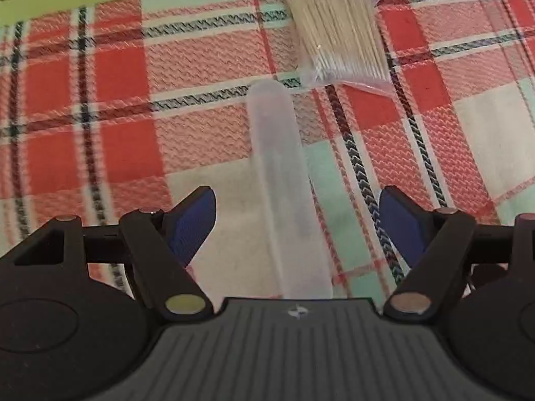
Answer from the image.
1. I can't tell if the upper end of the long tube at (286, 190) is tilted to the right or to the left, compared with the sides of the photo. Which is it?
to the left
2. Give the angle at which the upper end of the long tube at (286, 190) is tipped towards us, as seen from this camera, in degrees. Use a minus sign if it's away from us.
-7
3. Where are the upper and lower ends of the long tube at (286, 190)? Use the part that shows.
(265, 78) and (310, 301)
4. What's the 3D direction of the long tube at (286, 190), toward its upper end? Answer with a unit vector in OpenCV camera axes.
x=-0.18, y=-0.98, z=0.10
